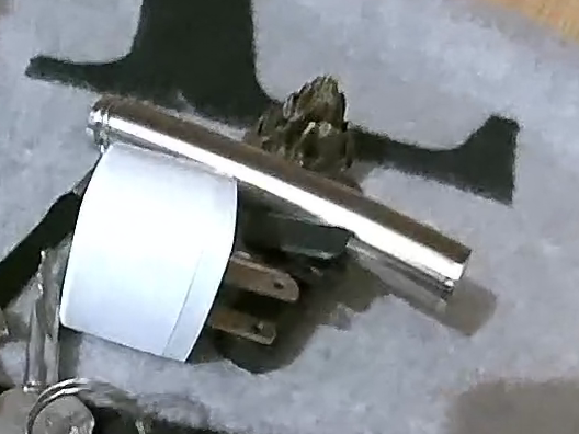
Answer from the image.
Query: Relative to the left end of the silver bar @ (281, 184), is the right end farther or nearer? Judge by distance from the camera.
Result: Nearer.
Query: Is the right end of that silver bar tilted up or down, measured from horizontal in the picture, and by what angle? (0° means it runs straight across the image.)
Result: Down by 26°.
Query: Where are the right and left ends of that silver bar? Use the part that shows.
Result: (460, 279) and (94, 103)
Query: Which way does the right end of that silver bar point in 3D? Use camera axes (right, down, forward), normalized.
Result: [0.87, 0.42, -0.27]
